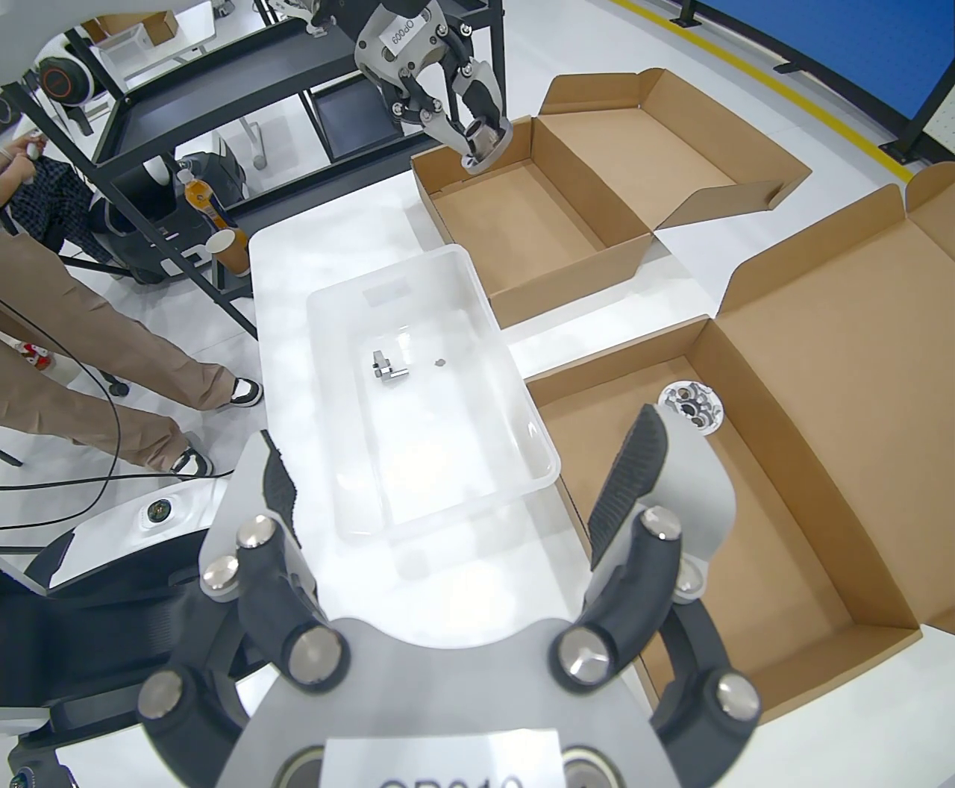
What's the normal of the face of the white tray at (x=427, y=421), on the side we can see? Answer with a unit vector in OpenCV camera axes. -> (-0.10, -0.40, -0.91)
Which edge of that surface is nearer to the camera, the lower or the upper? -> Lower.
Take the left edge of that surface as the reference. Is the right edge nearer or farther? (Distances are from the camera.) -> Nearer.
